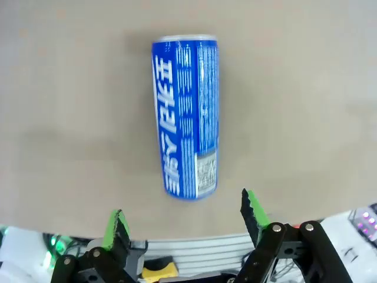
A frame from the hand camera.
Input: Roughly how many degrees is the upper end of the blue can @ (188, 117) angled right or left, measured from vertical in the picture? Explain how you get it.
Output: Ends: upper (185, 35); lower (190, 199)
Result: 2 deg left.
